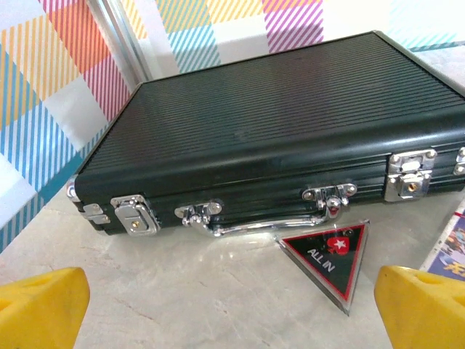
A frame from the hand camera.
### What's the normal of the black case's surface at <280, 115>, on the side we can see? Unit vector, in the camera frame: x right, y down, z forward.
[-0.23, -0.75, -0.62]

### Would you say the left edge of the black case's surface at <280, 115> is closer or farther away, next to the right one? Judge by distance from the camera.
farther away

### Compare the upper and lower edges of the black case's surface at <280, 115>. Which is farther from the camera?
upper

